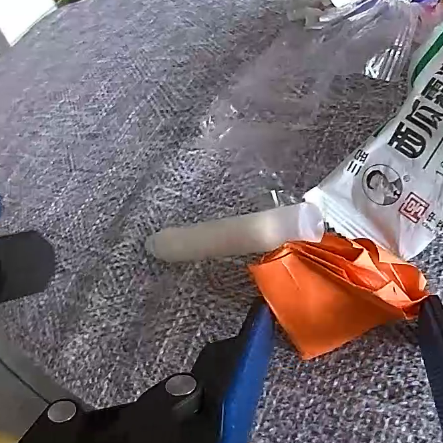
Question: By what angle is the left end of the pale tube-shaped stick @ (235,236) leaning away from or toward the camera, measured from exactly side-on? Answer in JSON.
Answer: {"direction": "away", "degrees": 41}

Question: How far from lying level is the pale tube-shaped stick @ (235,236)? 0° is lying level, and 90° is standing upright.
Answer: 17 deg

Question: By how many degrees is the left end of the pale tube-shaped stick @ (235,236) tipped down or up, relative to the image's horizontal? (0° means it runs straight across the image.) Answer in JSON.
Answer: {"direction": "down", "degrees": 11}

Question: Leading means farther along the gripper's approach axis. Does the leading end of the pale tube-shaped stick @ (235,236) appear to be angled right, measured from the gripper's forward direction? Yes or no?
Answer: no

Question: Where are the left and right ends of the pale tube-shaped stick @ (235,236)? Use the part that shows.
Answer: (147,253) and (323,218)

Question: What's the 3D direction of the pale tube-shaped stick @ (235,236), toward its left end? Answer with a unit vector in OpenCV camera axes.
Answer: x=-0.74, y=0.17, z=0.65

